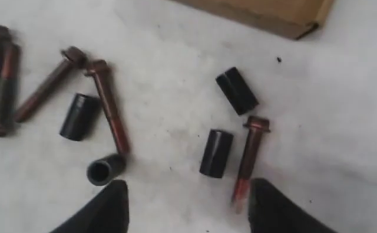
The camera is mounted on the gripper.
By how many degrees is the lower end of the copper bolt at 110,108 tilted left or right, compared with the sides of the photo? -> Right by 17°.
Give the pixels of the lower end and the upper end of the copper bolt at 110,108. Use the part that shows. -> 124,155 and 95,60
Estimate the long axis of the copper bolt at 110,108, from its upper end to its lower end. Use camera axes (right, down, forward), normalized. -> x=0.29, y=0.96, z=0.00
